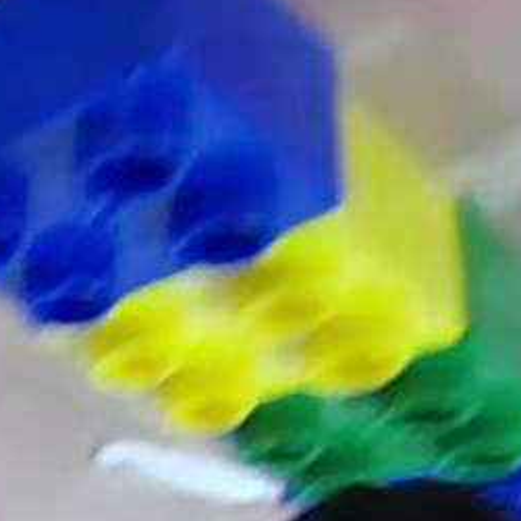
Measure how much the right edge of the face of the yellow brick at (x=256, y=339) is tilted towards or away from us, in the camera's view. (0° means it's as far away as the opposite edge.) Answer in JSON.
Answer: {"direction": "away", "degrees": 4}
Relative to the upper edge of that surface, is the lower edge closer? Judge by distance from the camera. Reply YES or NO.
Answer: NO
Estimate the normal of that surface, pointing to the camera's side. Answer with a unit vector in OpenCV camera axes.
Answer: x=0.06, y=0.80, z=-0.60
